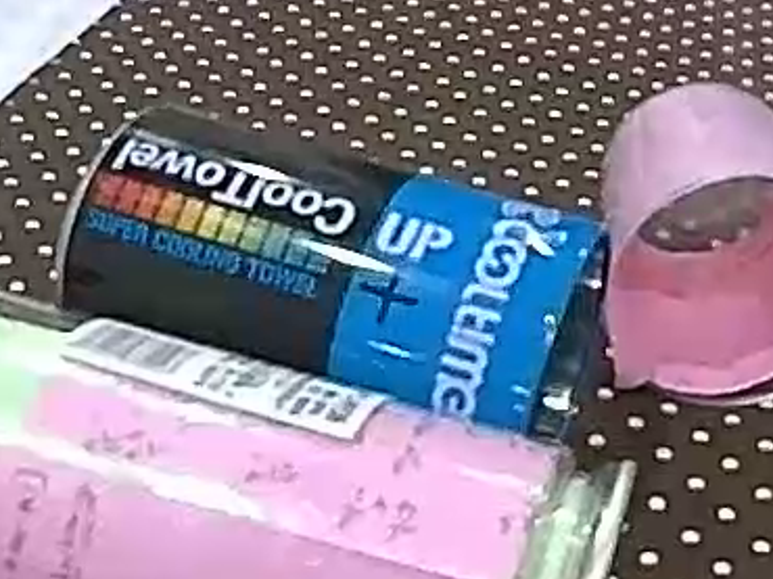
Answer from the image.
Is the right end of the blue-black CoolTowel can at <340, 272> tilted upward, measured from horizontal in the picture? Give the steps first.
Ends: right <604, 352>; left <76, 191>
Result: no
